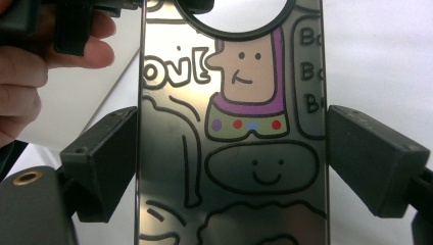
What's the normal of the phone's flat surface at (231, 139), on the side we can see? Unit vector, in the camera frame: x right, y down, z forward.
(0.03, -0.13, -0.99)
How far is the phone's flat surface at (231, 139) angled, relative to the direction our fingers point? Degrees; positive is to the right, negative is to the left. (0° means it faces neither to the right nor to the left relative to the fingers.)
1
